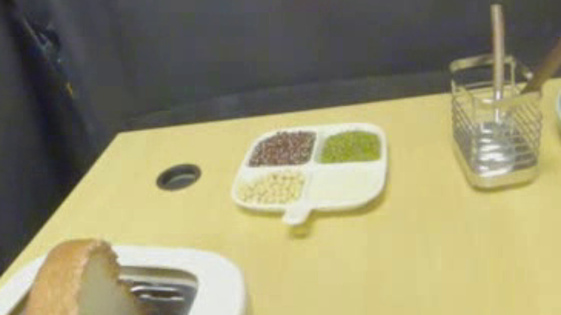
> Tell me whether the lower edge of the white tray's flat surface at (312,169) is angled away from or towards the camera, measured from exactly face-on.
Towards
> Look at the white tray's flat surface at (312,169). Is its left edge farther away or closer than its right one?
Farther away
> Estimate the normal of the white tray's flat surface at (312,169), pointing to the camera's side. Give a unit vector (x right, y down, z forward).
[-0.16, -0.84, -0.52]
